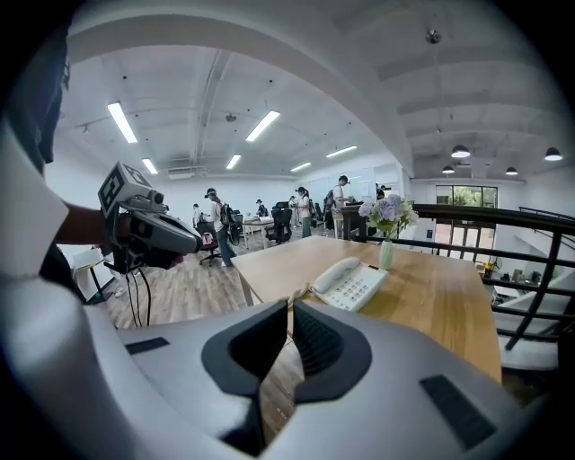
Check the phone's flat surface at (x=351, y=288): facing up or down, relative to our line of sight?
Up

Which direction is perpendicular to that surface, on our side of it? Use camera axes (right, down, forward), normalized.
x=-0.33, y=-0.90, z=-0.28

